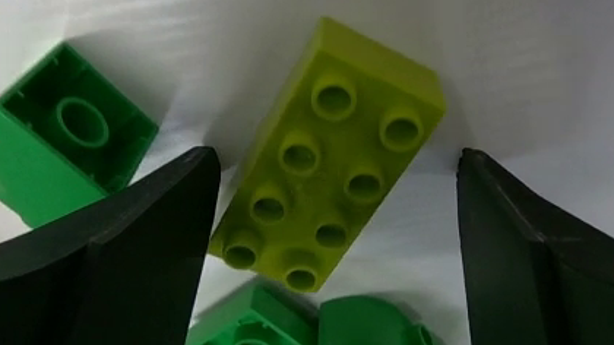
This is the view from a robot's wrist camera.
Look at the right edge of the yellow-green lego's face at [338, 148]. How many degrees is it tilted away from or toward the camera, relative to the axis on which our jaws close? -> Toward by 1 degree.
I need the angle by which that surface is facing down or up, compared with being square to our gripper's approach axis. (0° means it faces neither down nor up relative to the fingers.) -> Up by 26 degrees.
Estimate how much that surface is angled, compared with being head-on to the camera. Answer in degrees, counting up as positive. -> -30
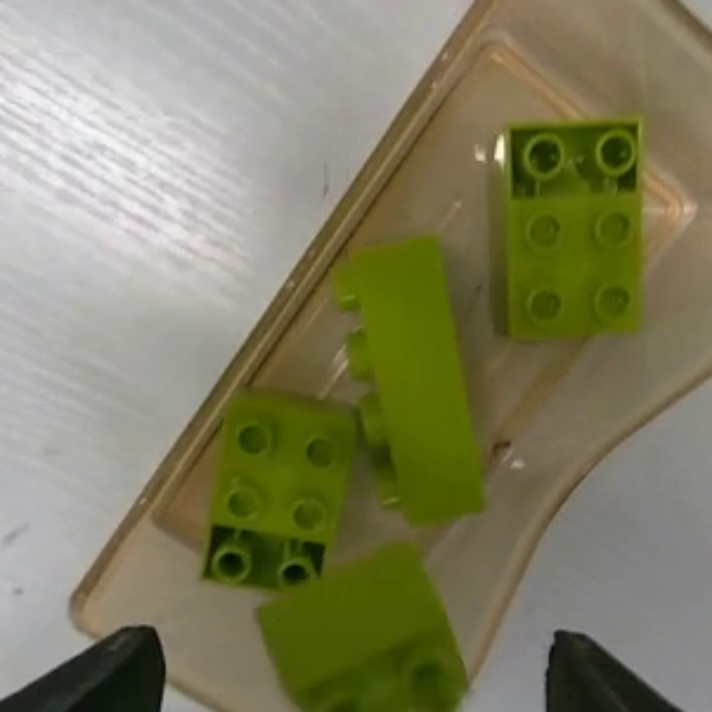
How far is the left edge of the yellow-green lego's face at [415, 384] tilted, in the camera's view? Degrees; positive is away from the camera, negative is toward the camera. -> -6
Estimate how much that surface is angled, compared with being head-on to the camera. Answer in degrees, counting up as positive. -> -9
